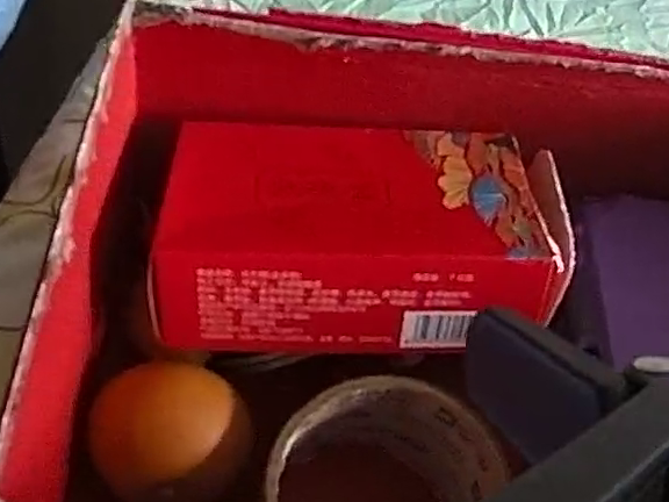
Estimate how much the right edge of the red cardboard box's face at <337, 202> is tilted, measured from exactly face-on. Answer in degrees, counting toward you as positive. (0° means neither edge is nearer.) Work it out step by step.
Normal (right, down, forward): (0.06, -0.78, -0.63)
Result: -6
